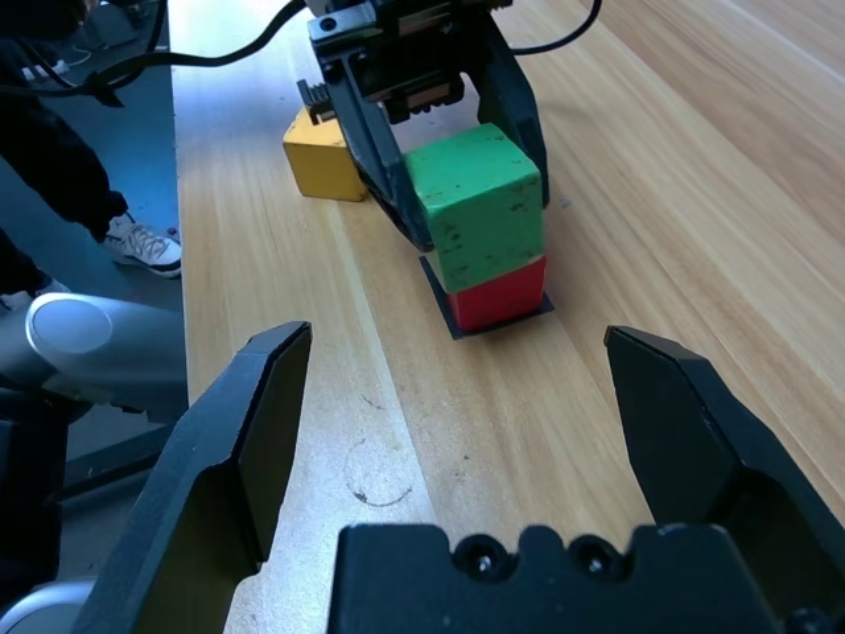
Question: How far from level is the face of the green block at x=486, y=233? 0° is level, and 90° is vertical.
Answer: 83 degrees

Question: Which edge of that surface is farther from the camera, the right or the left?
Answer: the right edge

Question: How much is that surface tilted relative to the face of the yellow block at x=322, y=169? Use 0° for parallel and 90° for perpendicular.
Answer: 35 degrees

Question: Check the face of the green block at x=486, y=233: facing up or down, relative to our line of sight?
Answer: down

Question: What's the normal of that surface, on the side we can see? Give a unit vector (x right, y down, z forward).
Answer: x=0.30, y=0.69, z=-0.66

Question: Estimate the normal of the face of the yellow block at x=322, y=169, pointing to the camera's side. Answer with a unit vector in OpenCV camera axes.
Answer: x=-0.28, y=0.81, z=-0.52

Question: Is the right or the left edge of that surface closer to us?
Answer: the right edge

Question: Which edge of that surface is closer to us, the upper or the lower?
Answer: the upper edge

